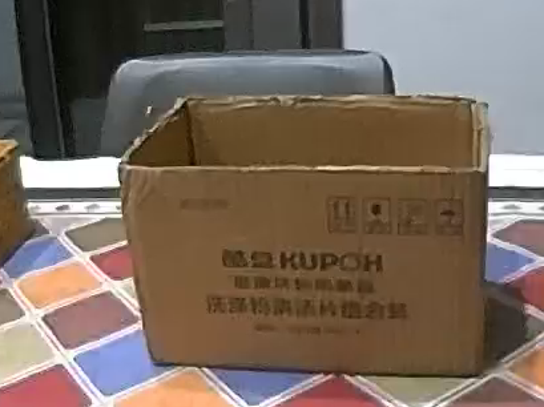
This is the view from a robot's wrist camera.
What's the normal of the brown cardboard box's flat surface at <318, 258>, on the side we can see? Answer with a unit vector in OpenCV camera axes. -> [-0.22, 0.42, -0.88]
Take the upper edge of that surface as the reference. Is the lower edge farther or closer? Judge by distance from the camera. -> Farther
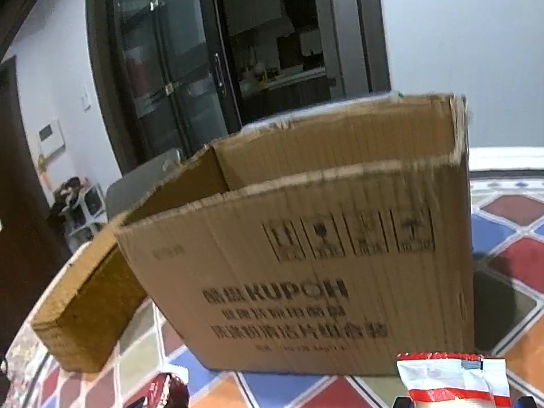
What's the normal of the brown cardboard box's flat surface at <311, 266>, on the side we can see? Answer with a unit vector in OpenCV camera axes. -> [-0.41, 0.51, -0.76]
